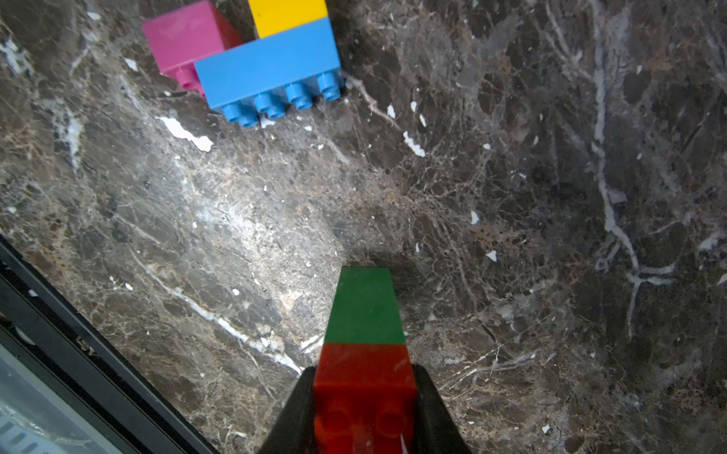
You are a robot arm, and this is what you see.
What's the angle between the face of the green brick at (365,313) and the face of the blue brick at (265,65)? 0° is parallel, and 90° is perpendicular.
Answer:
90 deg
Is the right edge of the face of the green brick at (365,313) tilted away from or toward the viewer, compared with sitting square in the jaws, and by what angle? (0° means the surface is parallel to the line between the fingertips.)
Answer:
Away by 1 deg
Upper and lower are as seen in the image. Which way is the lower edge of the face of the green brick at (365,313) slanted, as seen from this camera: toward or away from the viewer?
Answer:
Toward
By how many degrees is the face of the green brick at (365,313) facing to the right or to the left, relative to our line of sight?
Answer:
Right by 3 deg
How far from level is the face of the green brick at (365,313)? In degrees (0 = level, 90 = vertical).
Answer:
90 deg
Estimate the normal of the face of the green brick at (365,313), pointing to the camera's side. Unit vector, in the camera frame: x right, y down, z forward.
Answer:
x=0.02, y=-0.98, z=-0.22
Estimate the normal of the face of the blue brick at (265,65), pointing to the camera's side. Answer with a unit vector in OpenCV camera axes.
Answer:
x=0.01, y=0.21, z=-0.98
